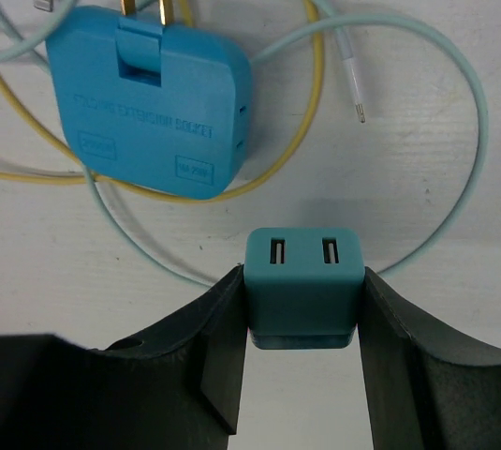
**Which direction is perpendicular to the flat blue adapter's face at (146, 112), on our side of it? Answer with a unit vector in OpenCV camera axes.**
[-0.30, 0.52, -0.80]

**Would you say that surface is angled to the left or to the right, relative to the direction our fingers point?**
to the left

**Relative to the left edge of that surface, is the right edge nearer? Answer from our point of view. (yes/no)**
yes

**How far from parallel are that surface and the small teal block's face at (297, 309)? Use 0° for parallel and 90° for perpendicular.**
14 deg

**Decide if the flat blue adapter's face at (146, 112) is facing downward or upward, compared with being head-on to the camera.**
downward

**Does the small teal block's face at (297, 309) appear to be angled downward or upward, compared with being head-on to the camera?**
downward

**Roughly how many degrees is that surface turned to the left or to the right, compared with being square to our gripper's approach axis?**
to the right by 3 deg

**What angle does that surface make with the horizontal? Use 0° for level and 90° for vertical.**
8 deg

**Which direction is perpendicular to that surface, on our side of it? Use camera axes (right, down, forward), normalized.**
[-0.07, 0.58, -0.81]

